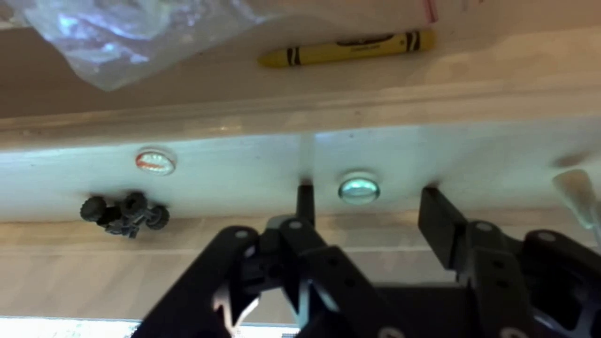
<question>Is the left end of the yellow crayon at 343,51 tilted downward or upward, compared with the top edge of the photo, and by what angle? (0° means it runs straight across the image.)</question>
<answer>7° down</answer>
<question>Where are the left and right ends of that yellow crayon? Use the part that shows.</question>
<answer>258,62 and 435,39</answer>
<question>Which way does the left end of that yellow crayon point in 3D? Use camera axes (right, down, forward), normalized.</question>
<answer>[-0.98, 0.06, 0.20]</answer>
